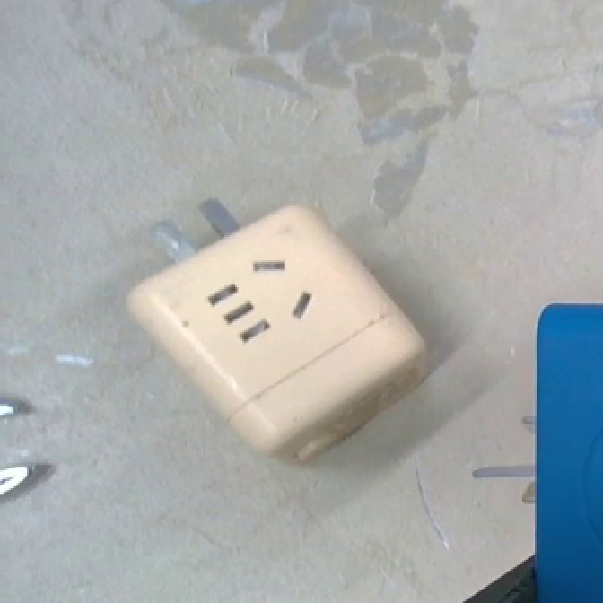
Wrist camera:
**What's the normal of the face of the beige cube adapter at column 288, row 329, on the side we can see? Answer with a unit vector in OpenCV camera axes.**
[-0.11, -0.25, -0.96]

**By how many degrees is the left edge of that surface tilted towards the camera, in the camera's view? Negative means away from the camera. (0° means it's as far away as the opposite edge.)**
-7

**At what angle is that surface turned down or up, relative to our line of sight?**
up by 13°

